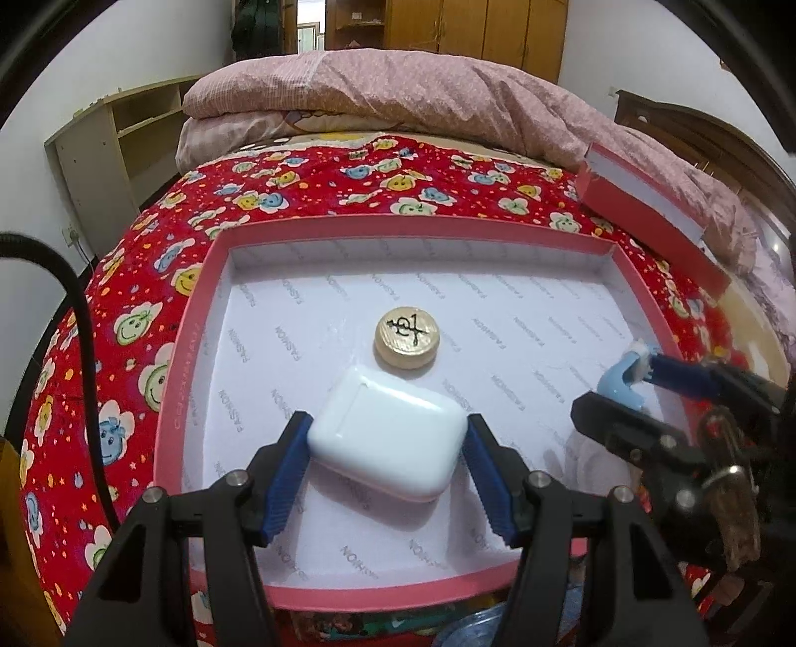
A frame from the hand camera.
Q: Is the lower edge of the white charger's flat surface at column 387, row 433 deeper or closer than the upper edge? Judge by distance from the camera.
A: closer
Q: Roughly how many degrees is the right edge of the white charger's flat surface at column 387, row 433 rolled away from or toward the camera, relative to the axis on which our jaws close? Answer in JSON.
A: {"direction": "away", "degrees": 2}
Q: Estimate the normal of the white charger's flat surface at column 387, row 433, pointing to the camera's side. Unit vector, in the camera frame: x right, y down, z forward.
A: [0.09, -0.55, -0.83]
